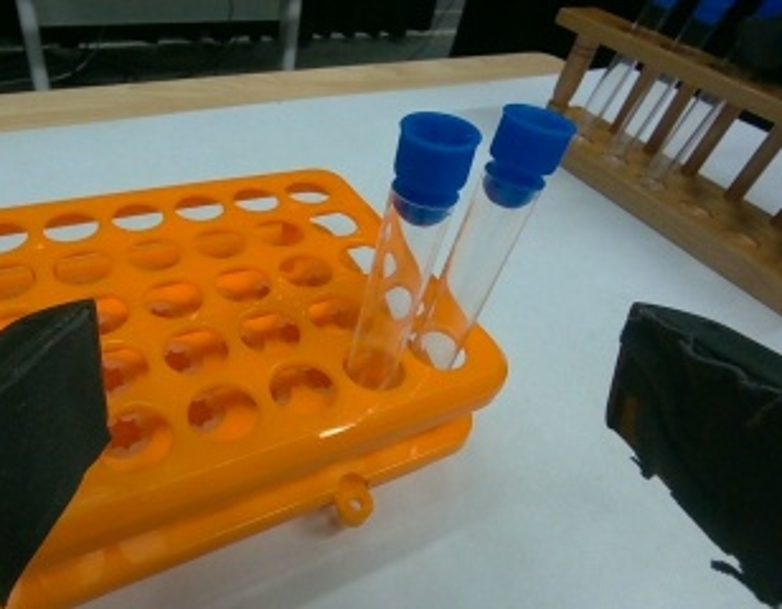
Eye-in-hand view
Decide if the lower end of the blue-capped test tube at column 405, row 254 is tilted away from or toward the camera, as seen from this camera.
Away.
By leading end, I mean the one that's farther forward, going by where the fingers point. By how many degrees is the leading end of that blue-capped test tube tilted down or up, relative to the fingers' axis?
63 degrees down.
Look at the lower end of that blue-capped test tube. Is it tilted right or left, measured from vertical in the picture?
Left.
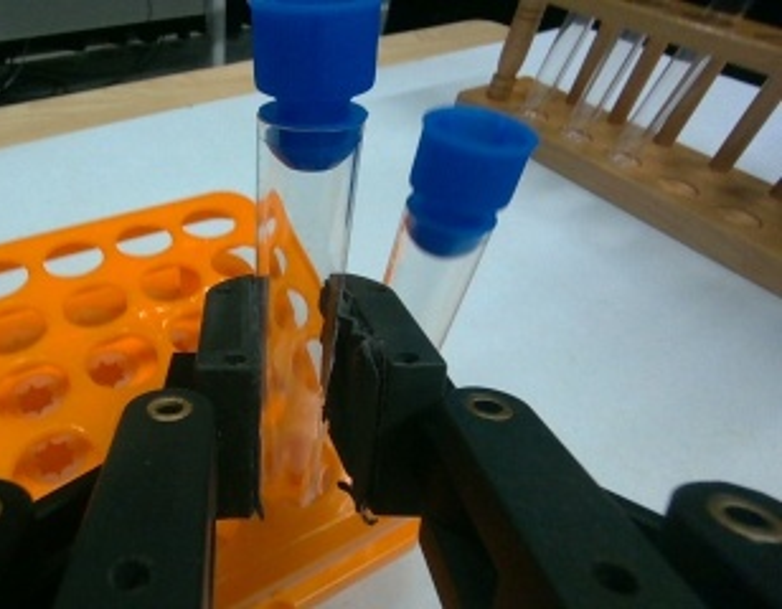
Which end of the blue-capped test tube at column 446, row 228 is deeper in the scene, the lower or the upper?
Lower.
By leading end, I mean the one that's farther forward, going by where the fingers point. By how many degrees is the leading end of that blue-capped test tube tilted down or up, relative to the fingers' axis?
61 degrees down.
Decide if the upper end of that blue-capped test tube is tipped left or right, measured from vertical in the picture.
Right.
